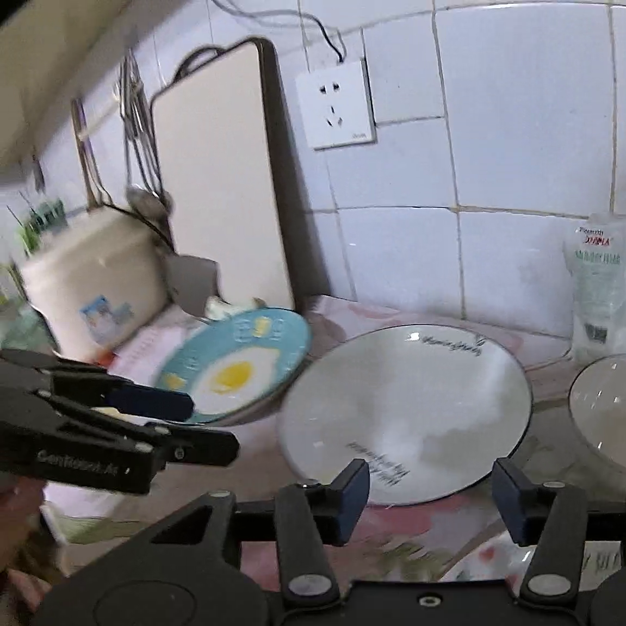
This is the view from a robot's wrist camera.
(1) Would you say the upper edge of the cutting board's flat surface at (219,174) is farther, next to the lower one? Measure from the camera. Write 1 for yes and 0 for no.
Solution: 0
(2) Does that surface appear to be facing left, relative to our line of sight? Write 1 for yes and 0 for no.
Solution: 1
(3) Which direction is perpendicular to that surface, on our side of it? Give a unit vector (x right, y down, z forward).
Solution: x=-0.63, y=0.40, z=-0.66
